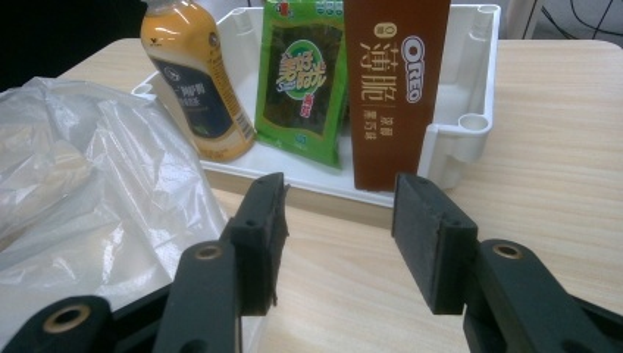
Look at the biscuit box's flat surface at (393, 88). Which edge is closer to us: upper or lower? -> upper
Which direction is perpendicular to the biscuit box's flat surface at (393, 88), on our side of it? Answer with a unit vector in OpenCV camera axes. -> x=-0.25, y=0.71, z=-0.66
